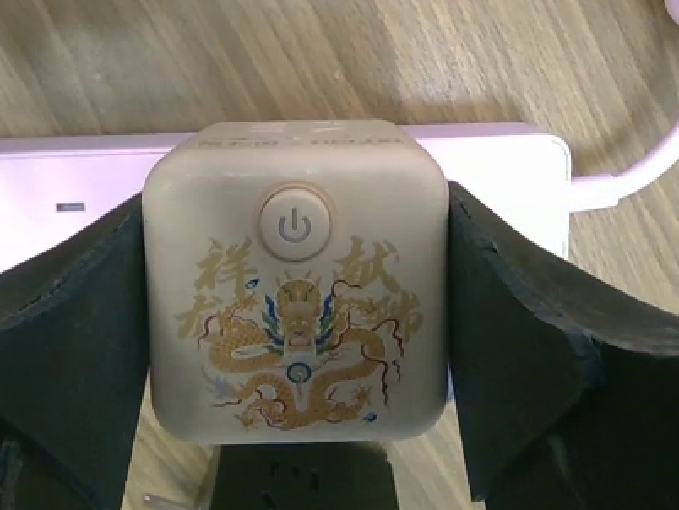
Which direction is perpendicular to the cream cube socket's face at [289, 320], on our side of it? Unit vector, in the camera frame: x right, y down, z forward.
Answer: [0.06, 0.25, -0.97]
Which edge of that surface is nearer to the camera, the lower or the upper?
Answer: upper
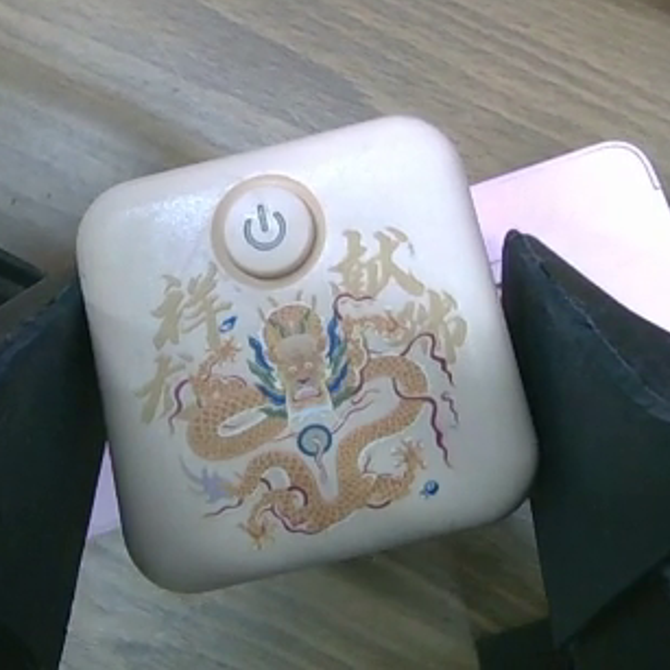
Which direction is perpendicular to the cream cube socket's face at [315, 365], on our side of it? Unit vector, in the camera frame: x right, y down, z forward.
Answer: [0.01, 0.05, -1.00]
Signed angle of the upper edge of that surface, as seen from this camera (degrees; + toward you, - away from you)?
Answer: 5
